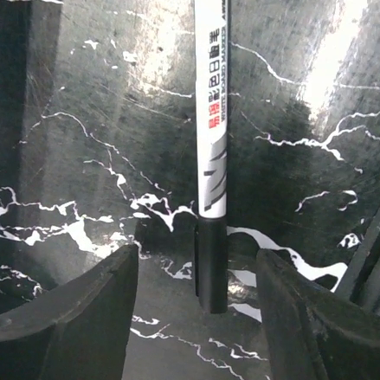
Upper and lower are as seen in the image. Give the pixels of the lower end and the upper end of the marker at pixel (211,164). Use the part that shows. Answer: (209,313) and (213,0)
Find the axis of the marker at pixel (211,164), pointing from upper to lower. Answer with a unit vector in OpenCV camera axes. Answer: [0.01, 0.95, 0.32]
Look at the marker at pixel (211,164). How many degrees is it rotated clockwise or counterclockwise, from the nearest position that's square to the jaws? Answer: 0 degrees.
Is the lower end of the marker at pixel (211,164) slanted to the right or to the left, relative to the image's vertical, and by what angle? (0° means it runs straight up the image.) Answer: To the left by 1 degree.
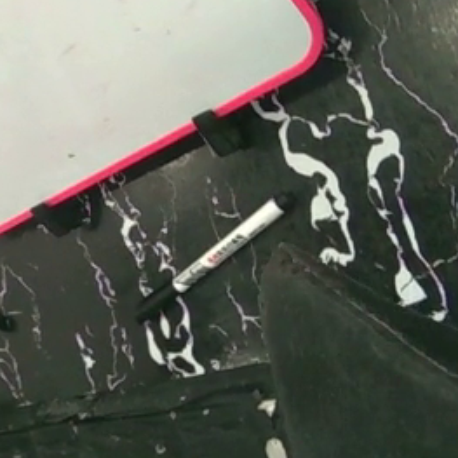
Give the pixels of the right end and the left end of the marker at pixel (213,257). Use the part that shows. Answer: (292,194) and (135,318)
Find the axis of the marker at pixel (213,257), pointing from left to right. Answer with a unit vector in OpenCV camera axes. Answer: [0.67, -0.55, -0.50]
